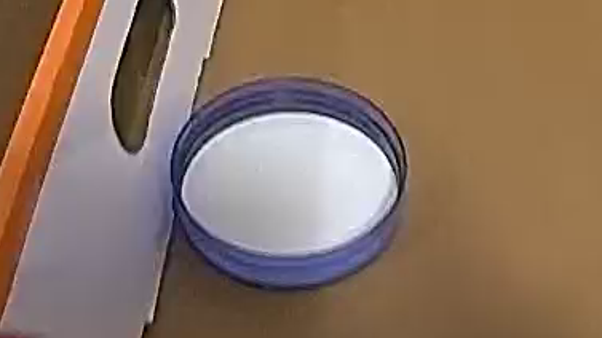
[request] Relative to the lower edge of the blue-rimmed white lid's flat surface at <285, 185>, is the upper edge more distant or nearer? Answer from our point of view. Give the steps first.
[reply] Normal (right, down, forward): [-0.01, -0.59, -0.81]
Result: more distant
